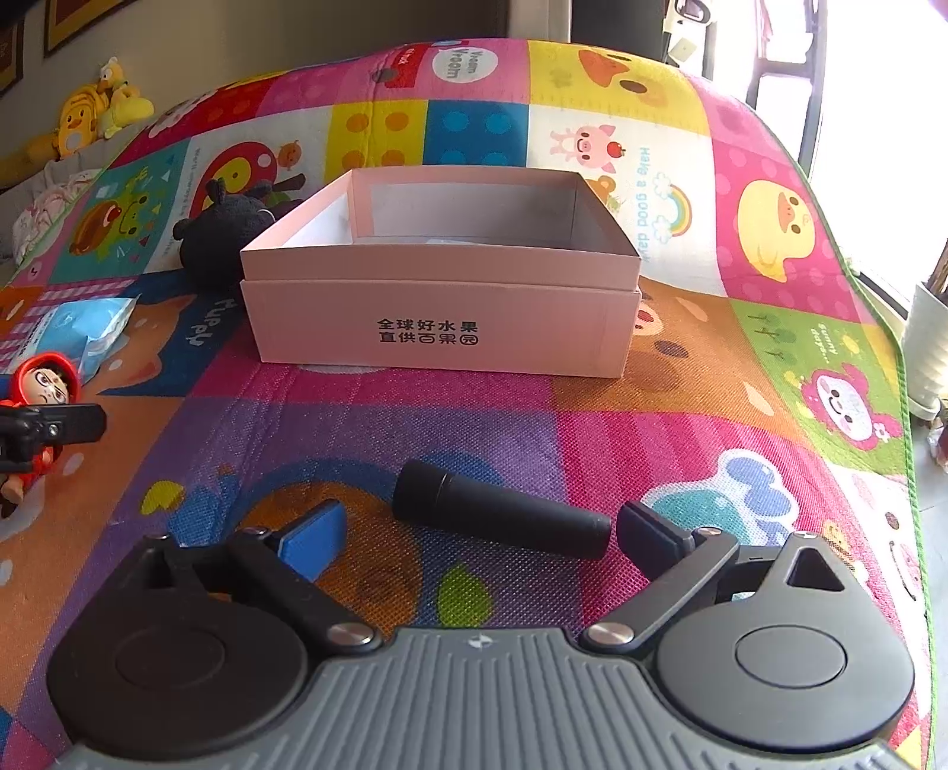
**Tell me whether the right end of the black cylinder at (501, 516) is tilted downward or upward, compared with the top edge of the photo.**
down

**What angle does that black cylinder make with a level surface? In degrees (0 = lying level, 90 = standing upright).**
1°

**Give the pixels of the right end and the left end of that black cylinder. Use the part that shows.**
(609, 540) and (395, 487)

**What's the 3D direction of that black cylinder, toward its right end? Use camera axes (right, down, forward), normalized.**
x=0.95, y=0.20, z=-0.22

